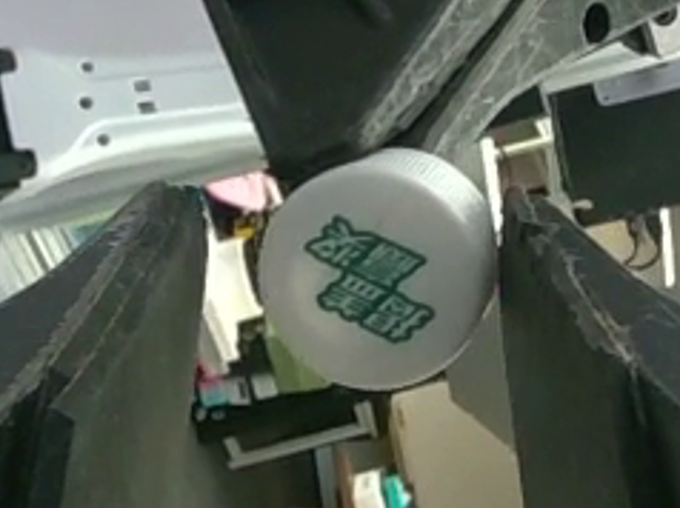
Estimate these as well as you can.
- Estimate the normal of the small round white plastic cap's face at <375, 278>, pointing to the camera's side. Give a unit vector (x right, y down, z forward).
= [-0.23, 0.32, -0.92]
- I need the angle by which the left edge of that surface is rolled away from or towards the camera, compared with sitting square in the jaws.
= away from the camera by 12 deg
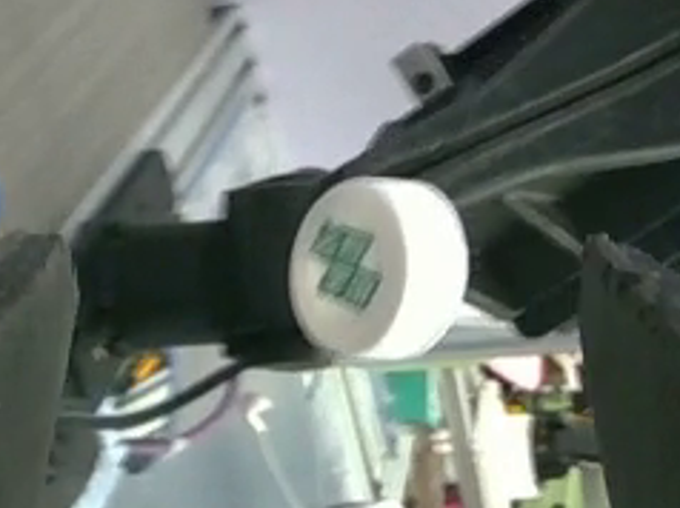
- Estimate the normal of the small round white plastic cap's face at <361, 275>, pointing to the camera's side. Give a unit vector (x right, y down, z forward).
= [-0.72, -0.05, -0.70]
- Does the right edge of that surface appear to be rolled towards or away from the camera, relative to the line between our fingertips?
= towards the camera
